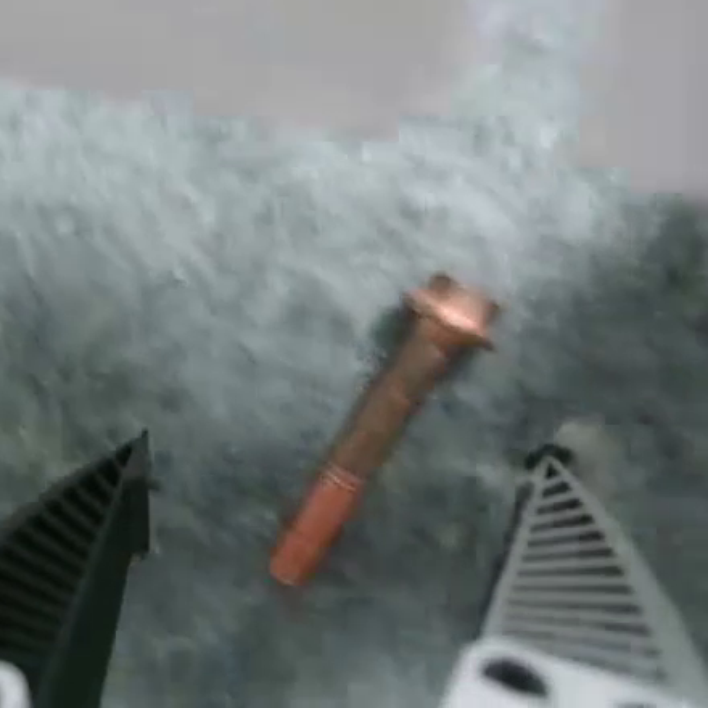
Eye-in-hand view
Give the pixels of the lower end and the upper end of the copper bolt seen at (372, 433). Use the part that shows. (276, 580) and (469, 287)
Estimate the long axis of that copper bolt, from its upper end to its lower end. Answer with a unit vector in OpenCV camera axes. x=-0.52, y=0.84, z=0.15
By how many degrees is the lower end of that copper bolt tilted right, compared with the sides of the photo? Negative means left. -33
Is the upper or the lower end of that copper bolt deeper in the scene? Lower.
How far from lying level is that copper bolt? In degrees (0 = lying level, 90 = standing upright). 2°.
